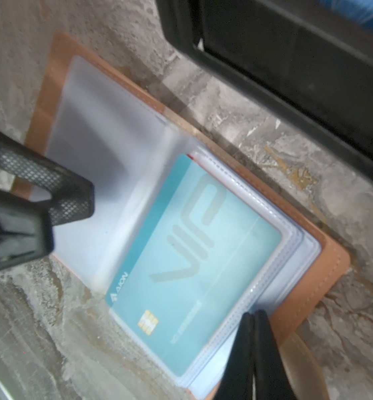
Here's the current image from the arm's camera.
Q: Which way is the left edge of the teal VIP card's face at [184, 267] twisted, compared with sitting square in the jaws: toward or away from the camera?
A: Away from the camera.
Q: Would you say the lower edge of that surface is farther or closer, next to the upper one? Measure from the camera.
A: Farther.
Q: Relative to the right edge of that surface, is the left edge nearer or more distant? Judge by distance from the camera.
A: More distant.
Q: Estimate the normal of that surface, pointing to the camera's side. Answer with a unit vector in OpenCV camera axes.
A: [-0.52, 0.09, -0.85]
